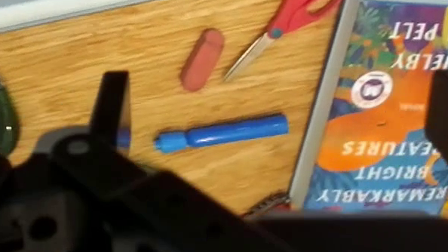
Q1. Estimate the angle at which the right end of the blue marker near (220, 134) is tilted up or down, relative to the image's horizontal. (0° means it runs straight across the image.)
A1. 9° up.

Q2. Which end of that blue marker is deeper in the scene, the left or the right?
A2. Right.

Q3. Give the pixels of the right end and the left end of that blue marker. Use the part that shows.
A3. (287, 123) and (154, 144)

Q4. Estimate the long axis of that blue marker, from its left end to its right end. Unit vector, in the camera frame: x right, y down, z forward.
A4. (0.98, -0.16, 0.15)

